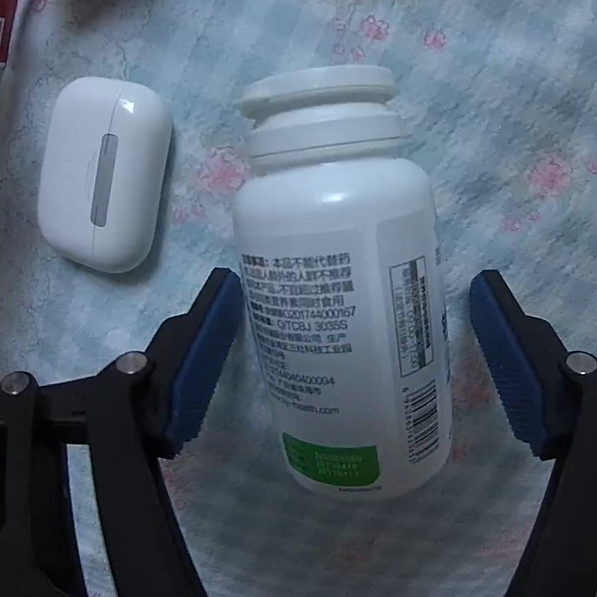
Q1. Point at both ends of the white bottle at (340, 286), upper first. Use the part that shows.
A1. (316, 67) and (370, 501)

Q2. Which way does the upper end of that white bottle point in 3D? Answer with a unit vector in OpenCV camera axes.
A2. [-0.13, -0.95, -0.27]

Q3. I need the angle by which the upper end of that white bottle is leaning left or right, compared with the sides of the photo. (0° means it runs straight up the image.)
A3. Left by 7 deg

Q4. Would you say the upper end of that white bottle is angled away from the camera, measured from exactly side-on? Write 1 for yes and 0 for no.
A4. 0

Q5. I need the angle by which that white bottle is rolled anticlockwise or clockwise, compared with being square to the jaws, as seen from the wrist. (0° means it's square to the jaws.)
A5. Anticlockwise by 7 deg

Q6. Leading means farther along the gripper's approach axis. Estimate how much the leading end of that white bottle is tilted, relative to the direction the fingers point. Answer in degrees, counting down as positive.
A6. -74

